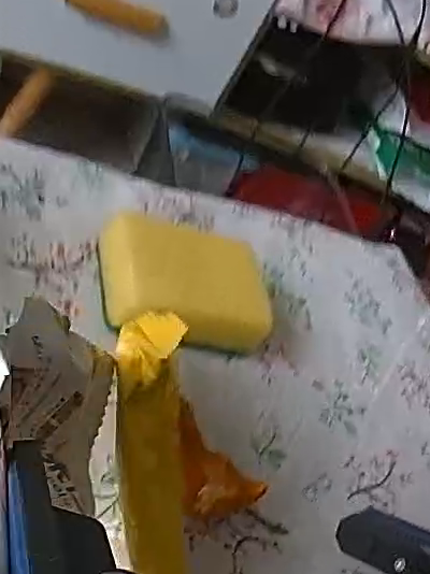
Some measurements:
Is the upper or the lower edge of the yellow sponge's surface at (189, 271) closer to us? The lower edge
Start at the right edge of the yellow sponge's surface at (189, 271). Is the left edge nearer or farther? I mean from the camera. Nearer
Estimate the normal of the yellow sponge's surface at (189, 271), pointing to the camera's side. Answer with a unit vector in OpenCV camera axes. x=0.51, y=-0.56, z=-0.65
